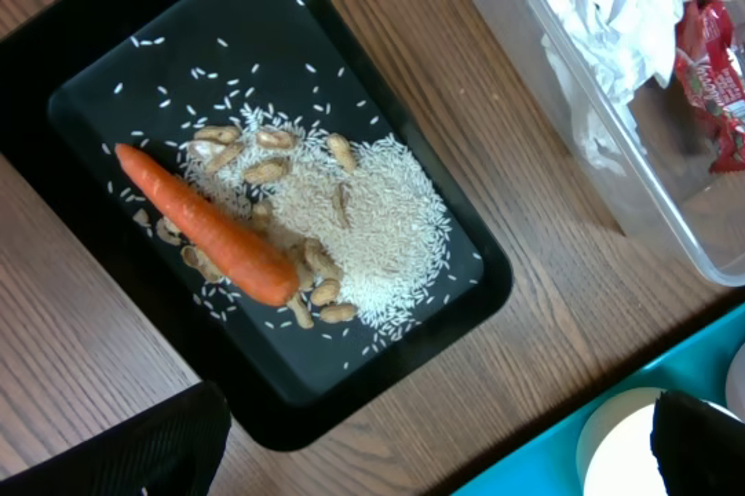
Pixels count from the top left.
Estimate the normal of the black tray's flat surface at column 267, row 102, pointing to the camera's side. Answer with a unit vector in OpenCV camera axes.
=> x=-0.06, y=0.13, z=-0.99
